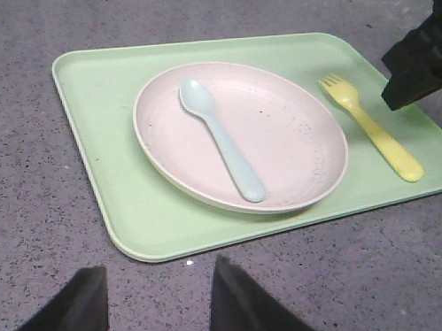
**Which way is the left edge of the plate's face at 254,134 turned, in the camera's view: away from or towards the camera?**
Towards.

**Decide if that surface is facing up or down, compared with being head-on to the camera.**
Up.

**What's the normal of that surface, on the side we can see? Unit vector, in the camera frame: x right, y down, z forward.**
x=0.22, y=-0.68, z=-0.70

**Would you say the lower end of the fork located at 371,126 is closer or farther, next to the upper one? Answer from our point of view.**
Closer.

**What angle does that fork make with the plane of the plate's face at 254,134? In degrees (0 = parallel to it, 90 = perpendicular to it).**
1°.

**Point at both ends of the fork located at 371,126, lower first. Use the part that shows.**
417,180 and 326,74

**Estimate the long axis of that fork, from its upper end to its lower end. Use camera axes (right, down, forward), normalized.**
x=0.35, y=0.71, z=-0.61

